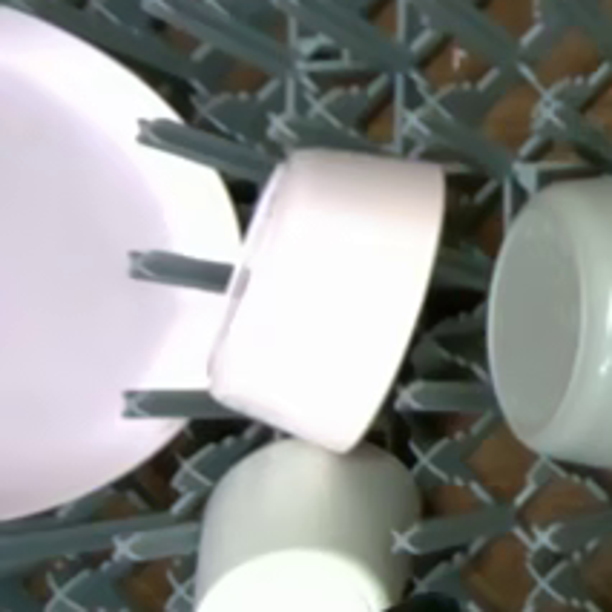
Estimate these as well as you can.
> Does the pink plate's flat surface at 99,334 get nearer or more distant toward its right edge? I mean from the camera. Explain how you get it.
Normal (right, down, forward): [0.31, -0.16, -0.94]
Result: more distant
